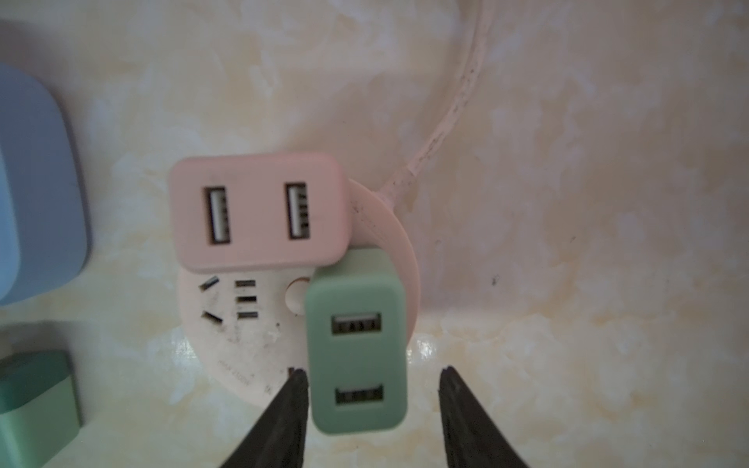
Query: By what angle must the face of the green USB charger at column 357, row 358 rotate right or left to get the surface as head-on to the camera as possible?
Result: turn it 1° left
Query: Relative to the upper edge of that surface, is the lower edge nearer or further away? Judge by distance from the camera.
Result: further away
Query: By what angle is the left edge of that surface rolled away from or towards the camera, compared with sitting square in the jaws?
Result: 3° towards the camera
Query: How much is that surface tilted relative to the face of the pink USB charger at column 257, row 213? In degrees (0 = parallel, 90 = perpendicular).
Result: 1°
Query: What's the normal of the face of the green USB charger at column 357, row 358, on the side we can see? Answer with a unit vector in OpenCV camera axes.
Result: x=0.07, y=0.12, z=-0.99
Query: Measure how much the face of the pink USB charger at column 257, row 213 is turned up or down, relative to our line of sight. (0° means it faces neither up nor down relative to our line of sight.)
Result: 3° down
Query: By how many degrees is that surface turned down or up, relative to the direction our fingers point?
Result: 20° up
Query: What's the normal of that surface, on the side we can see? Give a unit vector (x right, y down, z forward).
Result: x=0.09, y=0.11, z=-0.99
